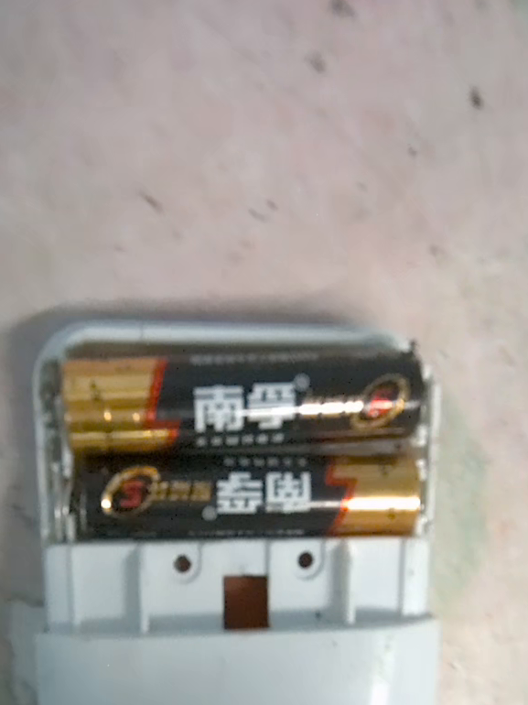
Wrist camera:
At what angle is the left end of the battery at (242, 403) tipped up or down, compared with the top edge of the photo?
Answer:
Down by 1°.
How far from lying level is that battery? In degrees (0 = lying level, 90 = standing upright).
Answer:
5°.
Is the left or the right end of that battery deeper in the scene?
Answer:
The right end.
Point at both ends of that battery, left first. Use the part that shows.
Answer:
(61, 407) and (424, 399)
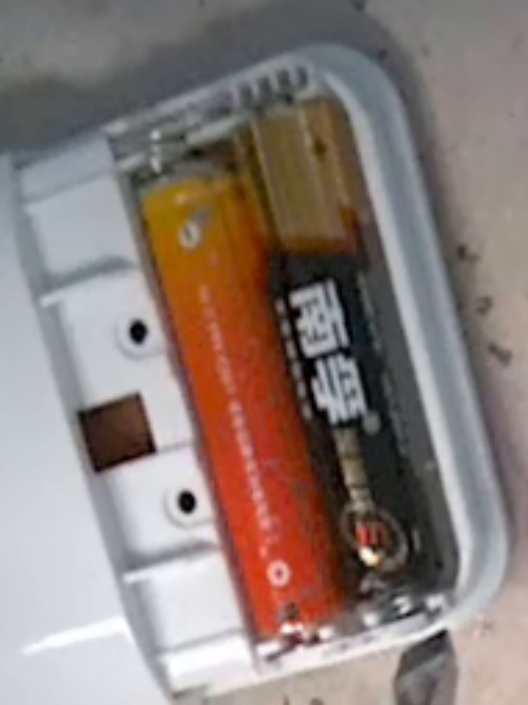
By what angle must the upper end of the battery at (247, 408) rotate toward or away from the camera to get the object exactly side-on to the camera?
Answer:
Turn it toward the camera by 2°.
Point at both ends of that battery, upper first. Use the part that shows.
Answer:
(182, 165) and (308, 635)
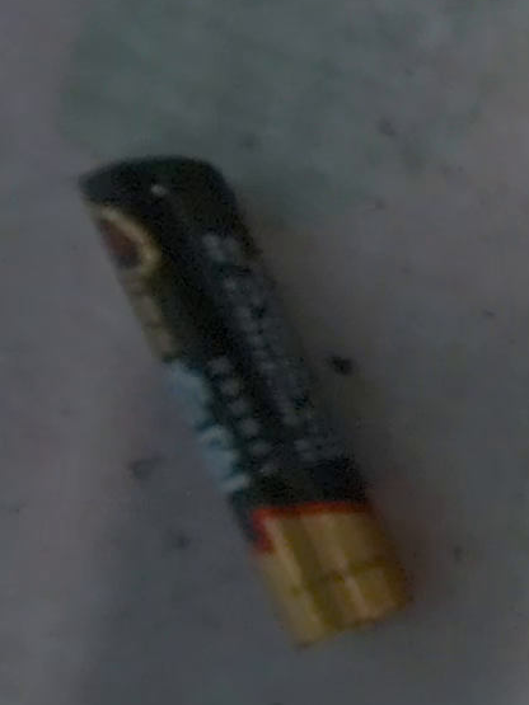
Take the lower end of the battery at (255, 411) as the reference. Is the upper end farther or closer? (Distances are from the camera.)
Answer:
Farther.
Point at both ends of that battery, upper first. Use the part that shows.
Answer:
(140, 159) and (353, 630)
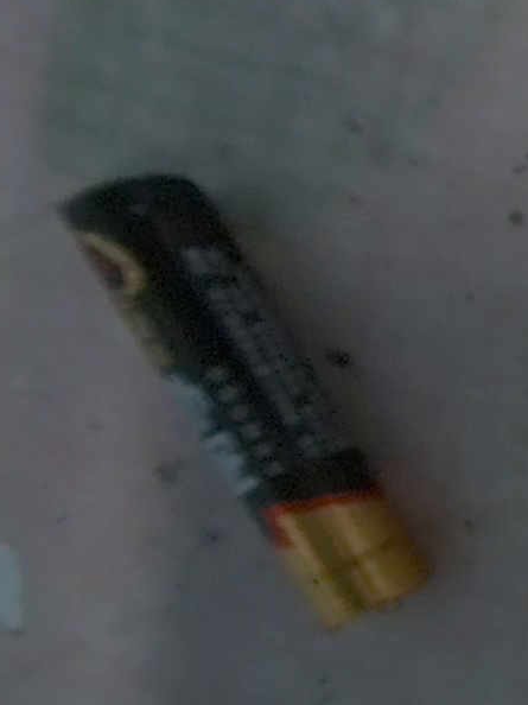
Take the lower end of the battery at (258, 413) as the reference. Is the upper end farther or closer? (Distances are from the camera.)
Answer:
Farther.
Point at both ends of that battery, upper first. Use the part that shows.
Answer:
(118, 180) and (375, 612)
